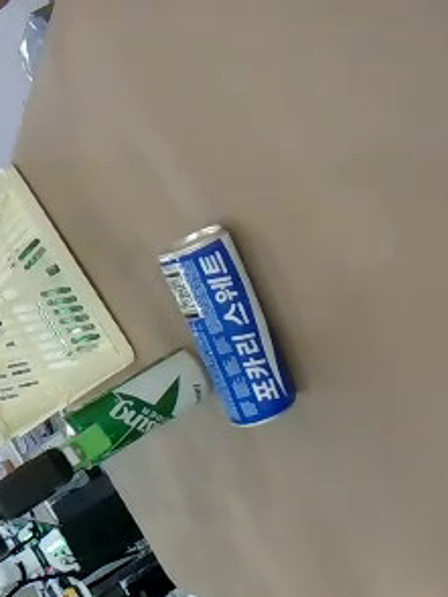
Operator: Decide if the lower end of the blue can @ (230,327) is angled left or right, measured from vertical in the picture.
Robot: Right
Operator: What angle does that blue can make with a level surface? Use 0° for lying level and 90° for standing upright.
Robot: 0 degrees
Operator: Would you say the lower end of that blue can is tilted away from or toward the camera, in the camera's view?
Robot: Away
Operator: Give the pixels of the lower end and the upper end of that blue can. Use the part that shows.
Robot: (267,421) and (189,235)
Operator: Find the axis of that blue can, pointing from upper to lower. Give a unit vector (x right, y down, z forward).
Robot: (0.38, 0.90, 0.21)
